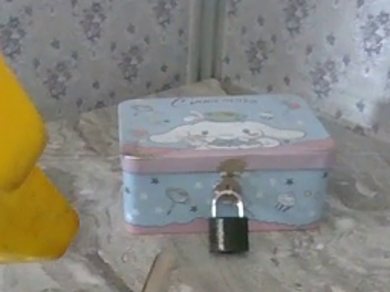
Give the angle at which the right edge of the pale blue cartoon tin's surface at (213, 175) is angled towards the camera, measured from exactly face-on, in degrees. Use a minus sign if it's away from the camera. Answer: -9
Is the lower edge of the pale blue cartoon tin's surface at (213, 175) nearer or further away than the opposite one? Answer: further away
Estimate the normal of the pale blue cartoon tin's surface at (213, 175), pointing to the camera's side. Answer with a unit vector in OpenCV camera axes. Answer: x=0.12, y=0.51, z=-0.85
